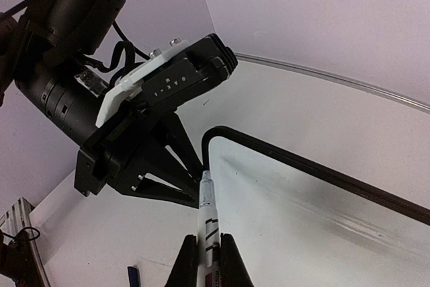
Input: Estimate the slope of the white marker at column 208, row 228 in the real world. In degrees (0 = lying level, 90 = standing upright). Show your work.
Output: Ends: lower column 209, row 286; upper column 207, row 171
Axis, upper to lower (right, down, forward): (0.03, 0.50, -0.87)
Up: (-0.25, -0.65, -0.72)
Result: 17 degrees.
